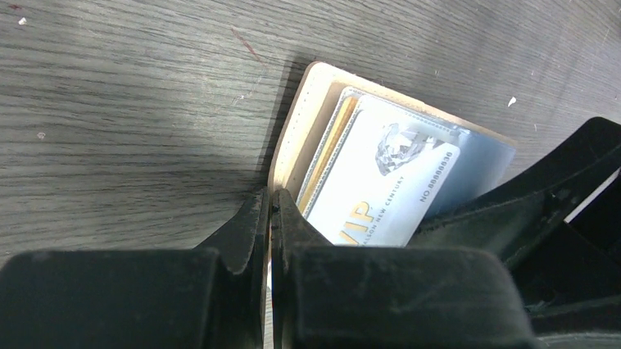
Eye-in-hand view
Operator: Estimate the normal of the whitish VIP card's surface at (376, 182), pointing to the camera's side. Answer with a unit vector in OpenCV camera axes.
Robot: (0.23, 0.36, -0.90)
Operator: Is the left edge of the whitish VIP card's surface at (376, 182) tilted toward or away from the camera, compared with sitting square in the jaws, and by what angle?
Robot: toward the camera by 7 degrees
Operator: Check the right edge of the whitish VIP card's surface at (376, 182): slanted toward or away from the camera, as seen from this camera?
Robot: away from the camera
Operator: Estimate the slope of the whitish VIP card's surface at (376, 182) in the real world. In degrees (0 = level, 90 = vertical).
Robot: 26 degrees
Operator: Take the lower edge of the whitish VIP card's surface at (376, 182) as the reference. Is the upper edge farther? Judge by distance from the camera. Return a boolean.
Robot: false
